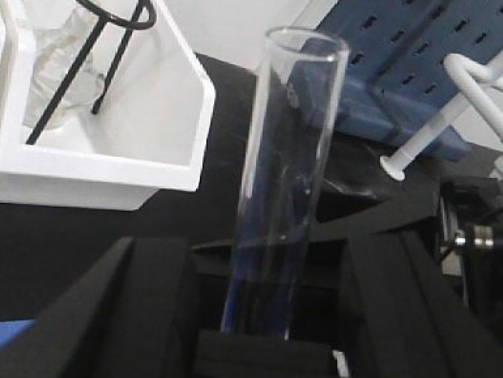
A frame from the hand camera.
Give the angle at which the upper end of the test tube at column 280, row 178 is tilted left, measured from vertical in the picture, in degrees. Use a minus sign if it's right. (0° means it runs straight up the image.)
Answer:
-10
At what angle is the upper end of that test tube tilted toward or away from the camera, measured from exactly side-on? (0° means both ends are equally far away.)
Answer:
32° toward.
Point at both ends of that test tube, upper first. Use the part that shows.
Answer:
column 306, row 29 and column 252, row 336
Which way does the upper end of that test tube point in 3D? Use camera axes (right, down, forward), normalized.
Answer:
[0.13, -0.84, -0.52]
